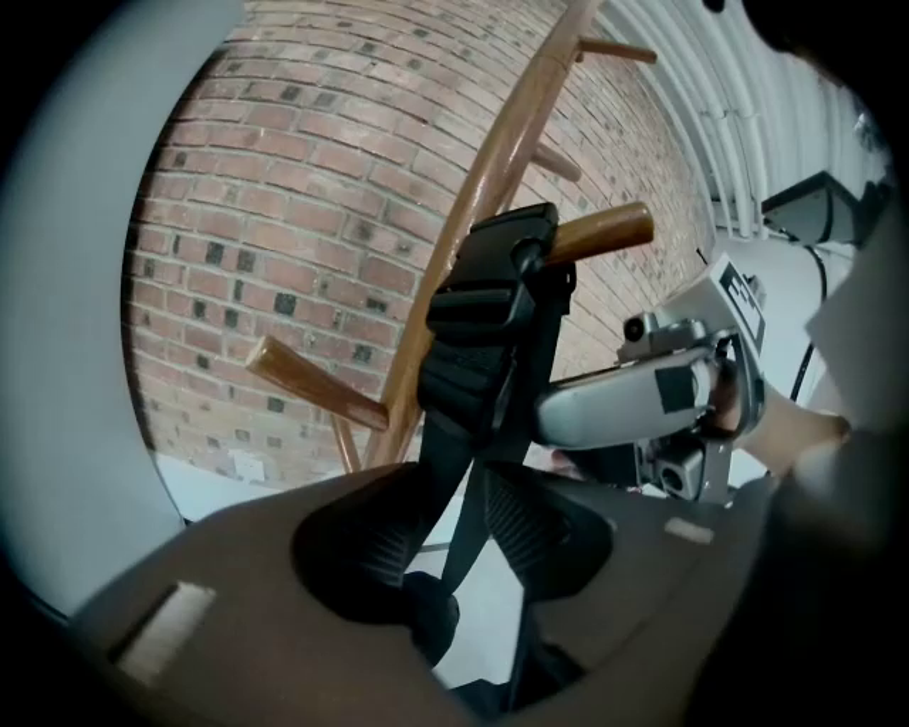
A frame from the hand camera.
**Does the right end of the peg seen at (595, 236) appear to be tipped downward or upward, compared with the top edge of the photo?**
up

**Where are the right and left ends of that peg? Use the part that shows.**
(652, 219) and (542, 255)

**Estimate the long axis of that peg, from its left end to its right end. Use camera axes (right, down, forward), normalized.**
(0.73, -0.12, -0.67)

